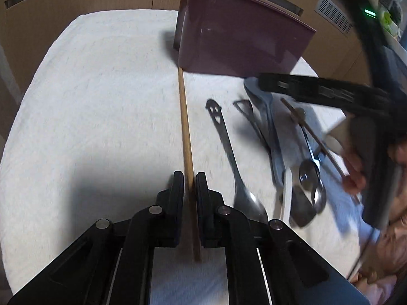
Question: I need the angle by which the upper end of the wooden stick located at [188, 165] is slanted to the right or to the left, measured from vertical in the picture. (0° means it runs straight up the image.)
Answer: 5 degrees left

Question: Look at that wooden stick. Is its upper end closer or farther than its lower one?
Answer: farther

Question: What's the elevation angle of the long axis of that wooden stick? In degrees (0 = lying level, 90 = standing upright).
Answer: 0 degrees

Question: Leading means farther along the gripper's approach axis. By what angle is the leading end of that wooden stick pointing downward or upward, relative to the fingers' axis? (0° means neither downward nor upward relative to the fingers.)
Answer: 41 degrees up

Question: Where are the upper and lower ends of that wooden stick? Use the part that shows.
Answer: [180, 67] and [198, 262]

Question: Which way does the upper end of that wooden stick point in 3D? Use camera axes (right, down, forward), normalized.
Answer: x=-0.13, y=-0.89, z=0.43

